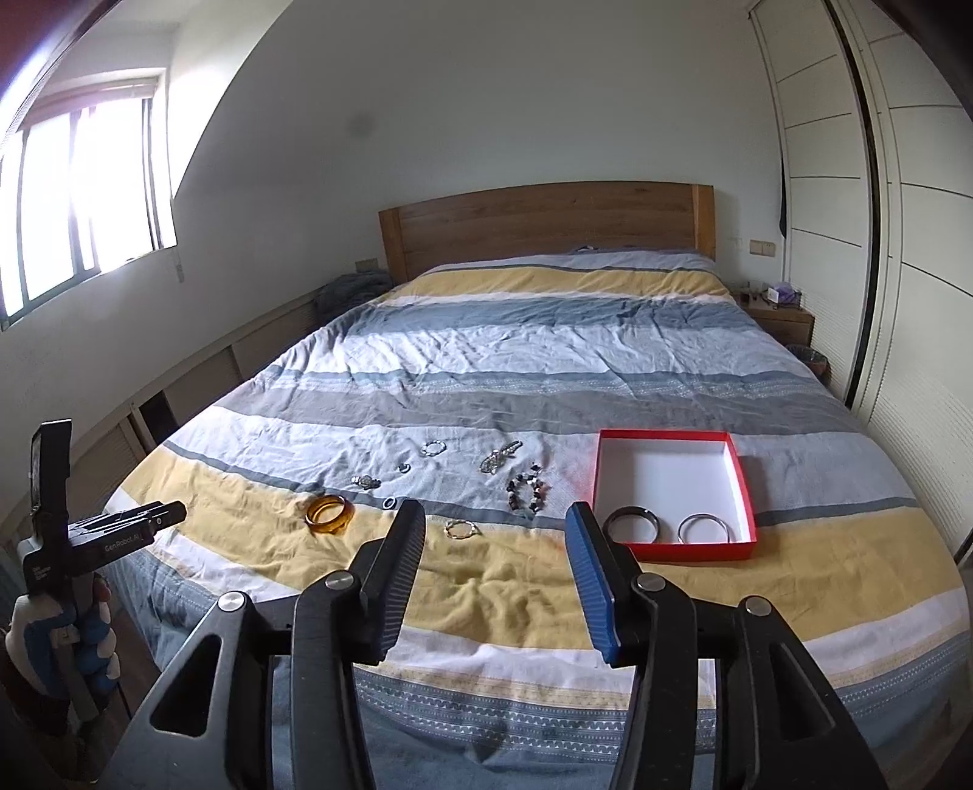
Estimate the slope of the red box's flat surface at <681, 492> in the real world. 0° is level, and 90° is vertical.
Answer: 4°
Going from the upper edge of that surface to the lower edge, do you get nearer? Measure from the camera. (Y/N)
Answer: Y
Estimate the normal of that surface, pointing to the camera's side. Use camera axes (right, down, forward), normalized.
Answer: x=-0.16, y=-0.85, z=-0.51
